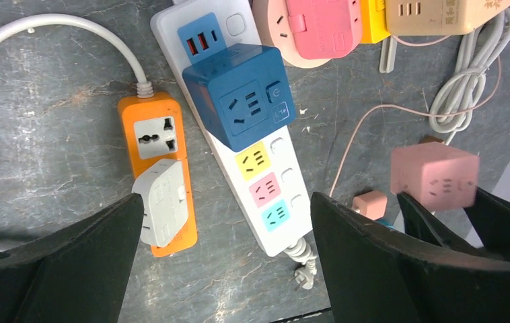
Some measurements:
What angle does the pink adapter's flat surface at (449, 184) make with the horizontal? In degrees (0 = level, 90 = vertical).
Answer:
23 degrees
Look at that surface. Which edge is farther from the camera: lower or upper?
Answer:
lower
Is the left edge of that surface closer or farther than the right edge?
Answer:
closer
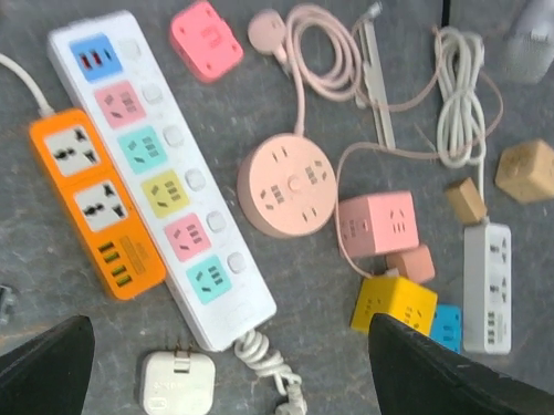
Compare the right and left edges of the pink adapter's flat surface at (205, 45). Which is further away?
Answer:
right
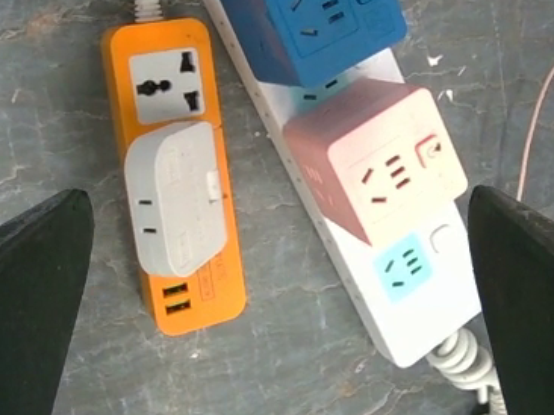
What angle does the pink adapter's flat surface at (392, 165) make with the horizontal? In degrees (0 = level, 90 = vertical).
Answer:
2 degrees
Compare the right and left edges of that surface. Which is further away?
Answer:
right
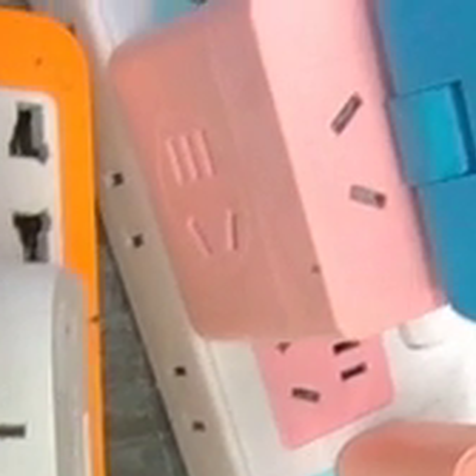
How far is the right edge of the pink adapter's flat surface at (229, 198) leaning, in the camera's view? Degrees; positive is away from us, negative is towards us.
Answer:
-59
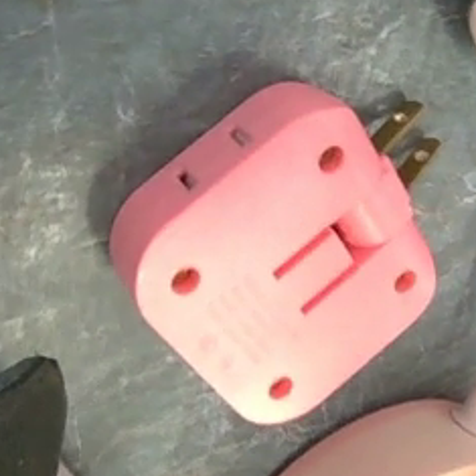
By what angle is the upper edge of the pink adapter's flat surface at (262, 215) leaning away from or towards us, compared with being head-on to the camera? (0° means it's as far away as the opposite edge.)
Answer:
29 degrees towards
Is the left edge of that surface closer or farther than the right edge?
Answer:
closer
